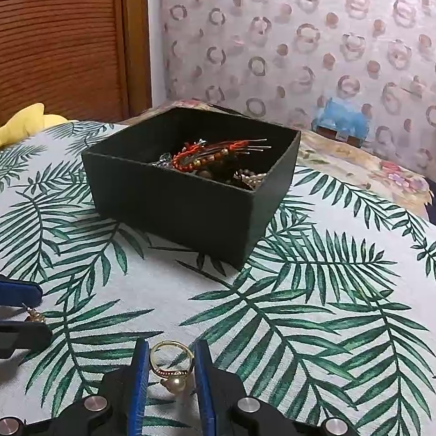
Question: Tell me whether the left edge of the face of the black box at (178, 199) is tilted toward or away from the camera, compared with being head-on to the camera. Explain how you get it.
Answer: Normal (right, down, forward): (-0.44, 0.53, -0.73)
Result: away

